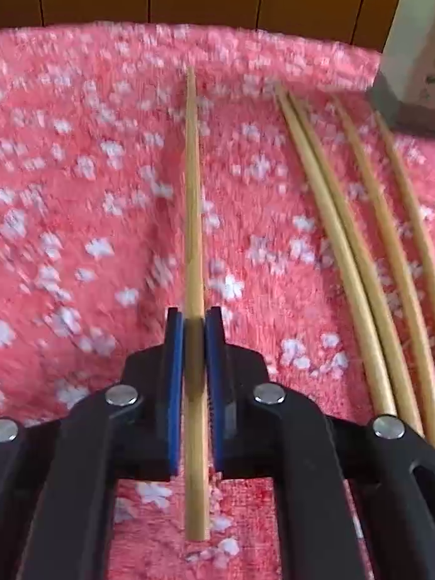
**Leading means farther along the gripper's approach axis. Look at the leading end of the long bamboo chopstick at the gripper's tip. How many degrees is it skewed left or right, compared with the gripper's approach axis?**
1 degree left

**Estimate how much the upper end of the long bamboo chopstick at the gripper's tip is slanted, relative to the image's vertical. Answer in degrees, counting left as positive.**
1

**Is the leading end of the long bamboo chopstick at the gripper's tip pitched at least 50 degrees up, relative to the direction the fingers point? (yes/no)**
no

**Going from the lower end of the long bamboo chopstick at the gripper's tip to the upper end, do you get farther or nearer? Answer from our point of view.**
farther

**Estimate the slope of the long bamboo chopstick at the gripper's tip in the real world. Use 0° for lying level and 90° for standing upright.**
4 degrees

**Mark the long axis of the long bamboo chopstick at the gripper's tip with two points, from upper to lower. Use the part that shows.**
<190, 67> and <198, 540>

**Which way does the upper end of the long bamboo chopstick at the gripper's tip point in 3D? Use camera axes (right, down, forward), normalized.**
x=-0.05, y=-0.83, z=0.55

